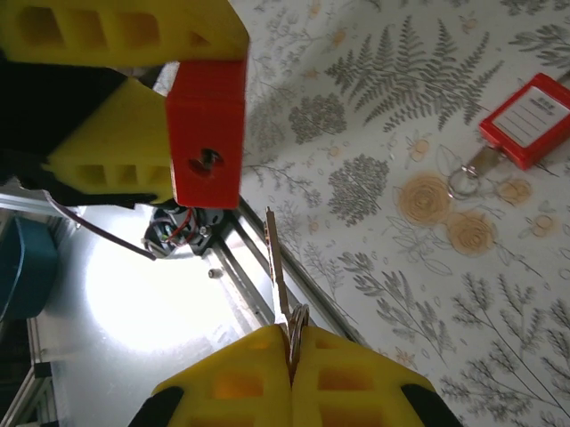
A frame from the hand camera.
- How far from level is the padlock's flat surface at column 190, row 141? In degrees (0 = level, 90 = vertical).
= 69°
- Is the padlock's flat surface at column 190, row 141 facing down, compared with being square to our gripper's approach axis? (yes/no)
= yes
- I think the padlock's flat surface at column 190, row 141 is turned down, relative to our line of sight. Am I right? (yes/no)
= yes
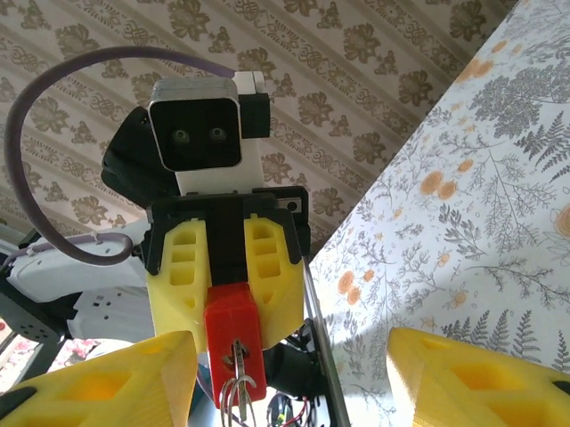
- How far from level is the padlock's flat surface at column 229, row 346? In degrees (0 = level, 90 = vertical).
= 82°
